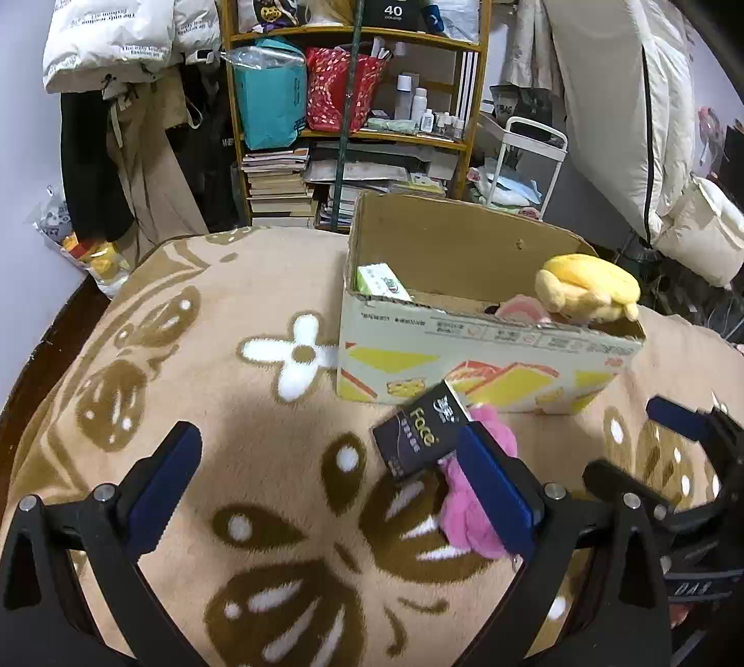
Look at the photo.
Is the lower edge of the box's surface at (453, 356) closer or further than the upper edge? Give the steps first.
Normal (right, down, forward): (-0.04, 0.76, -0.65)
Result: further
